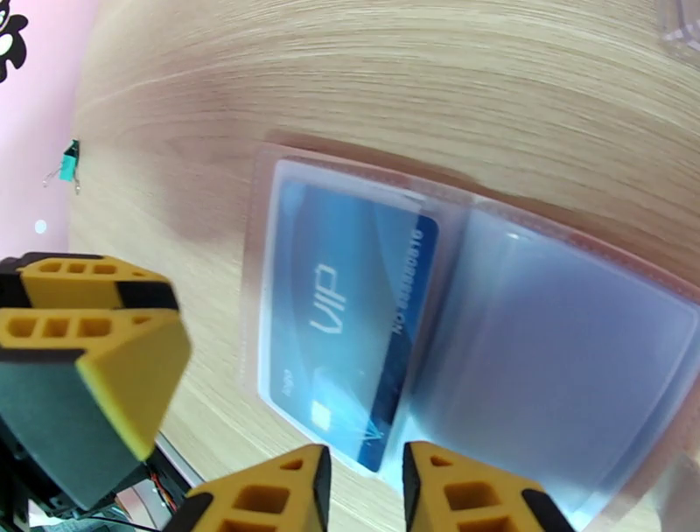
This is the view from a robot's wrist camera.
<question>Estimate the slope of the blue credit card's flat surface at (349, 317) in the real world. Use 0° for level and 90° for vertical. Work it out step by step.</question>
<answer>Normal (right, down, forward): x=-0.60, y=0.16, z=-0.78
Up: x=-0.58, y=0.18, z=-0.80
Result: 2 degrees</answer>
